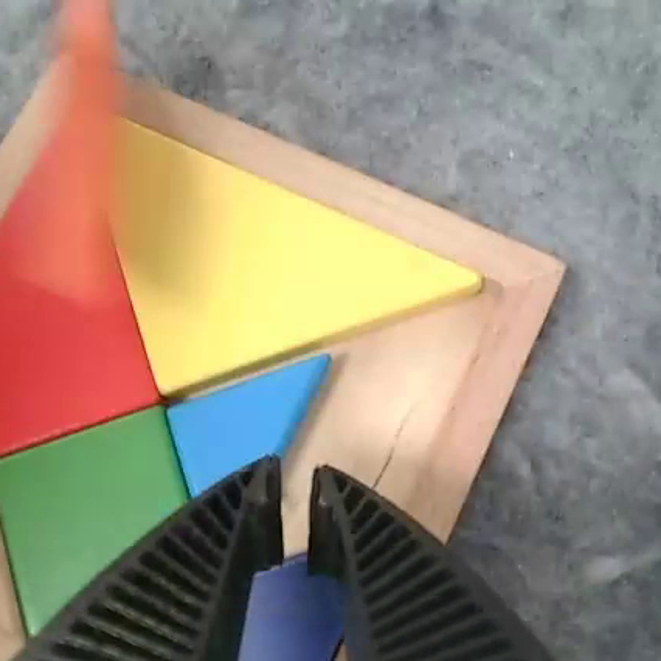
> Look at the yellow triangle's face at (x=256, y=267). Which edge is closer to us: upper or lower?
Lower.
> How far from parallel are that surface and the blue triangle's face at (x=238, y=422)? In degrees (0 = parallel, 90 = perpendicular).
2 deg.
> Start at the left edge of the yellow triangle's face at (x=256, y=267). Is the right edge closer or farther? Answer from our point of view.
Closer.
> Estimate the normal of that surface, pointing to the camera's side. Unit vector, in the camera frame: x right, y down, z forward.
x=-0.08, y=-0.28, z=-0.96
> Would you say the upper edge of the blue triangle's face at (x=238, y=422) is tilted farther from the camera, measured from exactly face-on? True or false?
True.
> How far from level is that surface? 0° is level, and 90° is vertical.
3 deg.
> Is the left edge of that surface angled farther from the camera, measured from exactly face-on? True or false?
True.
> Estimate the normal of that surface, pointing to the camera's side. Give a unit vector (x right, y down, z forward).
x=-0.08, y=-0.30, z=-0.95
